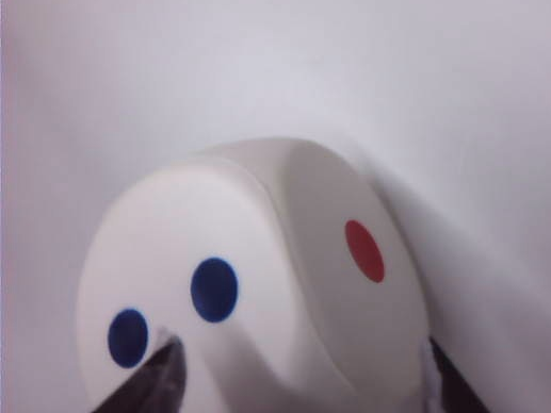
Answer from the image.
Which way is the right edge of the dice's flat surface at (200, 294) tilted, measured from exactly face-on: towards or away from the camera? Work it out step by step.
Normal (right, down, forward): (-0.56, -0.12, -0.82)
Result: Towards the camera.
